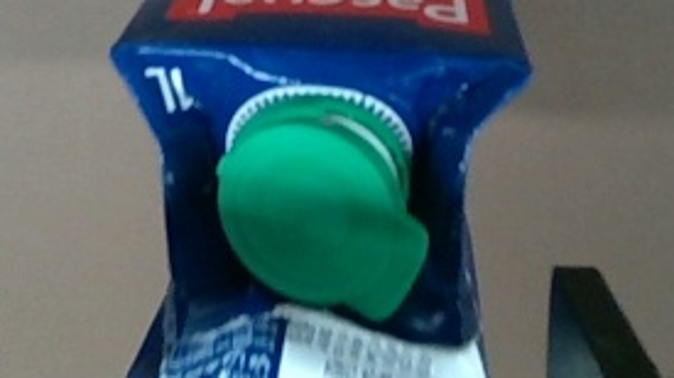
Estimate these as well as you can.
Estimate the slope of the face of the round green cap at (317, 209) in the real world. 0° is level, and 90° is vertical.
8°

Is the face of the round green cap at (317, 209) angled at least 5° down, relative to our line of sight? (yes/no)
yes

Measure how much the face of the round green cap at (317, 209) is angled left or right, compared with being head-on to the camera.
10° left

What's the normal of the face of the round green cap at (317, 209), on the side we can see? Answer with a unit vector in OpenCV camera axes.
(-0.13, 0.41, -0.90)

